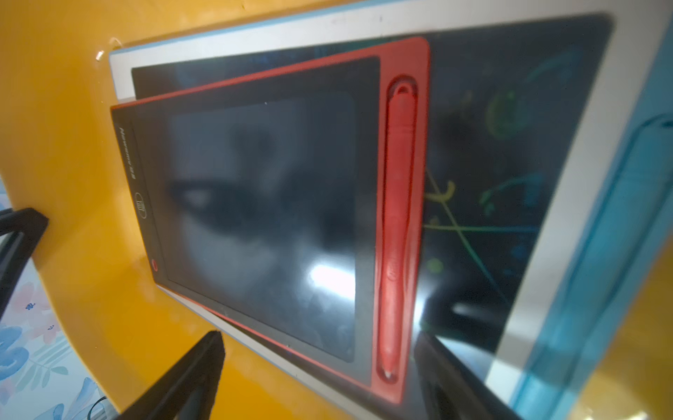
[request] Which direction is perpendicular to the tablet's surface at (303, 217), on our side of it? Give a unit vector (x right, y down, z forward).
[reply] (-0.42, 0.26, -0.87)
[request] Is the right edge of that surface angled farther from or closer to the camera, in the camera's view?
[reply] Closer.
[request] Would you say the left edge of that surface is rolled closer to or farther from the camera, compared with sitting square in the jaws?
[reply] Farther.
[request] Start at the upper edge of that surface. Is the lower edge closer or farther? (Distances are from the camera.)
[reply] Farther.
